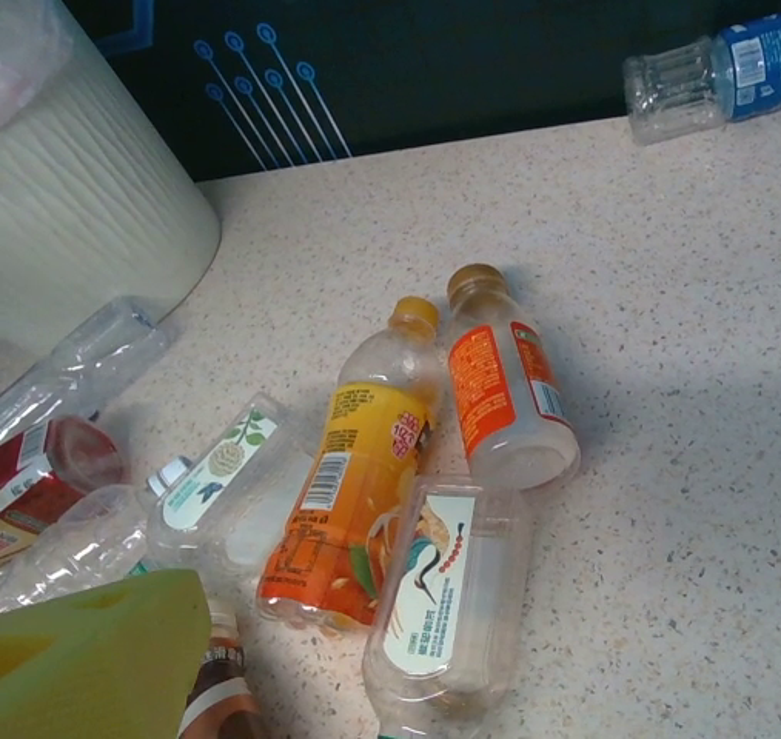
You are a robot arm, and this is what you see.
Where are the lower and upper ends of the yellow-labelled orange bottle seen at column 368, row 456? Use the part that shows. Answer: column 308, row 630 and column 422, row 299
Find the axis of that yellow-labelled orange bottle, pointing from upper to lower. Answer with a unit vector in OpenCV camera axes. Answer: x=-0.27, y=0.78, z=-0.56
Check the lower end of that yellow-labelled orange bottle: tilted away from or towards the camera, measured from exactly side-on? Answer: towards the camera
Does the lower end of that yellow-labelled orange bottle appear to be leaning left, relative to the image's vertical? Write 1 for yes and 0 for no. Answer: 1
